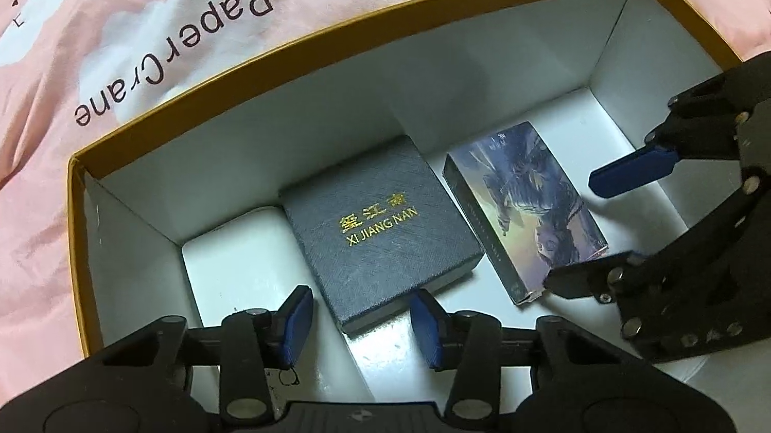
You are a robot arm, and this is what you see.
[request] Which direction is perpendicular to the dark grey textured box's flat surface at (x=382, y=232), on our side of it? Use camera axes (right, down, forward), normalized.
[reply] x=0.01, y=-0.38, z=-0.92
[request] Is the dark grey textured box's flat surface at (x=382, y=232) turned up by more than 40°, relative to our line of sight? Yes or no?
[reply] no
